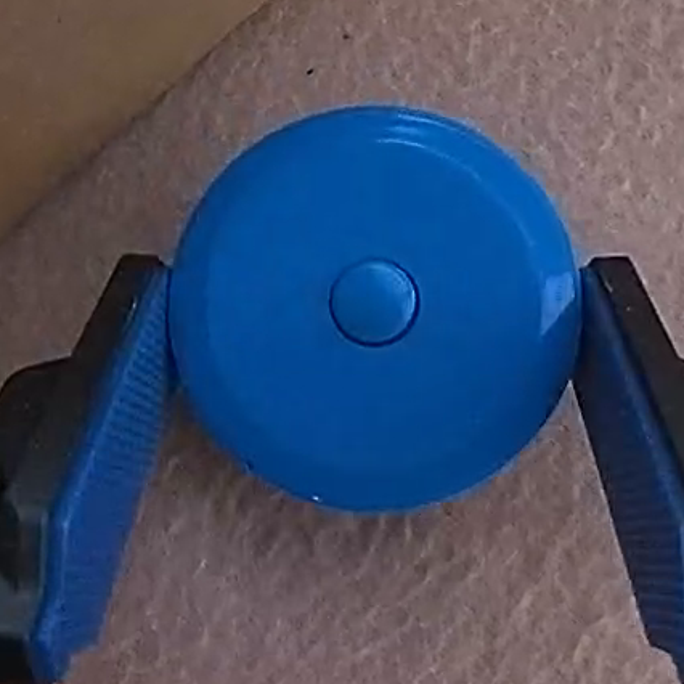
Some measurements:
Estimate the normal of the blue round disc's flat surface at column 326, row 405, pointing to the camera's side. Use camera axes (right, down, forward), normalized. x=-0.06, y=0.07, z=-1.00
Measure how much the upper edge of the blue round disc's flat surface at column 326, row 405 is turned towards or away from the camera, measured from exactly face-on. Towards by 8°
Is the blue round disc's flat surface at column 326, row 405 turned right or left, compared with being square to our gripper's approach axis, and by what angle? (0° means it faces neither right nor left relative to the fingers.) Left by 2°
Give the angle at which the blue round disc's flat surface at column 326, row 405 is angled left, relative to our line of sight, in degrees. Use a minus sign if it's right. 4
